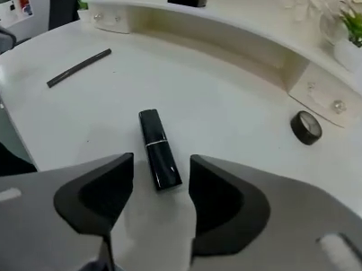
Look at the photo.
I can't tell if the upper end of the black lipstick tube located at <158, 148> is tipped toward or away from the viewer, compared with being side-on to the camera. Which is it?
Away from the viewer.
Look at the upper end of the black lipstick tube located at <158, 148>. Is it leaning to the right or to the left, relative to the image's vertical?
To the left.
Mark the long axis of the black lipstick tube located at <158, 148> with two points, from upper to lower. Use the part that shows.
<147, 110> and <169, 188>
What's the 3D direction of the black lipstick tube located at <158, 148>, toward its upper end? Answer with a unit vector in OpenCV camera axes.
[-0.34, -0.88, 0.33]
